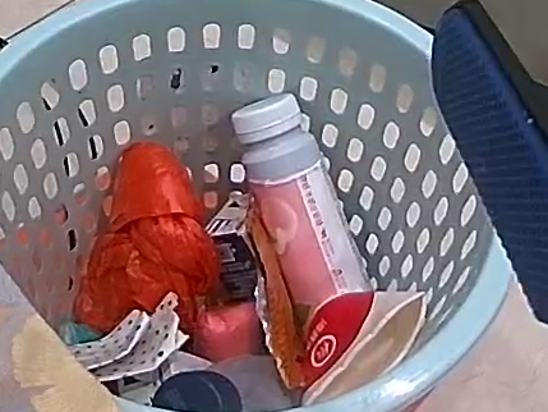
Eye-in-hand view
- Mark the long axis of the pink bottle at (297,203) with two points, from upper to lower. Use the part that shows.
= (259,102) and (335,303)
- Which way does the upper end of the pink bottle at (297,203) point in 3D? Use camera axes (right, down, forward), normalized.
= x=-0.34, y=-0.93, z=-0.15
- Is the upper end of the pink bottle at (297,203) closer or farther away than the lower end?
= closer
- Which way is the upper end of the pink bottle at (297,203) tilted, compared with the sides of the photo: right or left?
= left
